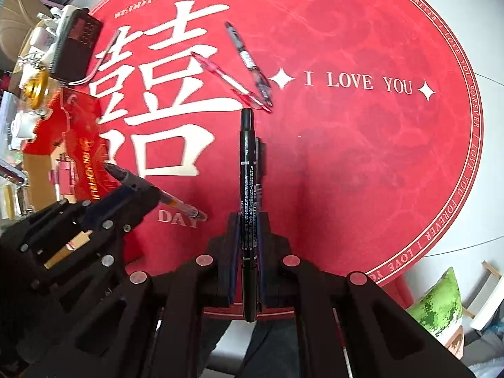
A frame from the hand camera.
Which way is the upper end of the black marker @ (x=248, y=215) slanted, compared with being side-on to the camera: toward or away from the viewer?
Toward.
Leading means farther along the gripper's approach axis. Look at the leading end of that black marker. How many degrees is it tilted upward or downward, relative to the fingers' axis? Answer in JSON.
{"direction": "up", "degrees": 74}
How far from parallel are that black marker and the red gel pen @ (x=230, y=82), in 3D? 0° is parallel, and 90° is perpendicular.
45°.
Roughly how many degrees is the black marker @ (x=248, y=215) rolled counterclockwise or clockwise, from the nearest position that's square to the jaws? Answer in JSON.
{"direction": "CCW", "degrees": 1}
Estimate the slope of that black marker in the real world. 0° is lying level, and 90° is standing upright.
0°.
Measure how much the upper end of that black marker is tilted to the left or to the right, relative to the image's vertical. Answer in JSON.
{"direction": "left", "degrees": 1}
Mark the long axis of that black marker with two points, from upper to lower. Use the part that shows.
(x=247, y=108) and (x=250, y=322)
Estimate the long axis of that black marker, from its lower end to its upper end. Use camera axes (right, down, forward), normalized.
[-0.01, -0.99, -0.10]
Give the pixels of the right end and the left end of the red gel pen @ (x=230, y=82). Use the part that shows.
(x=268, y=115) and (x=191, y=51)
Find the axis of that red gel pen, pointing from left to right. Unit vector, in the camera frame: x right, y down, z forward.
[0.70, 0.71, -0.08]
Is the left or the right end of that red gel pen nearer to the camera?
Right.
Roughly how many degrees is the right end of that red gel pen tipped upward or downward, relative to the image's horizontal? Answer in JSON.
{"direction": "down", "degrees": 40}
